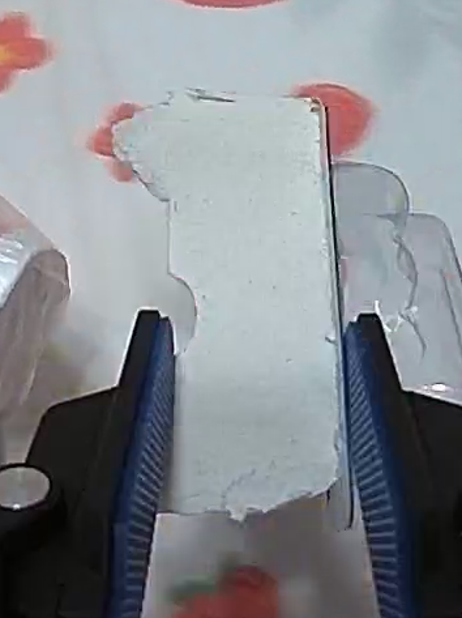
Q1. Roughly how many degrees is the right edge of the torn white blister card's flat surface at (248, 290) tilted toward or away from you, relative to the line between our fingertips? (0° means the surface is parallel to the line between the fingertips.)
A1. 3° toward

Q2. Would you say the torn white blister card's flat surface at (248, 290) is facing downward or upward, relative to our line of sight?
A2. Up

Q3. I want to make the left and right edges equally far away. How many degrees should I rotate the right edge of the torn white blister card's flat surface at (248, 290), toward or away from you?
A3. Turn it 4° away from me

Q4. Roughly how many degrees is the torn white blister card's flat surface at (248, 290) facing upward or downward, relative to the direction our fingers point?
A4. 38° up

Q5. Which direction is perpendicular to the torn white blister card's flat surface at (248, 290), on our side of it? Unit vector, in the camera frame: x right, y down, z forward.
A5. [-0.08, -0.20, -0.98]

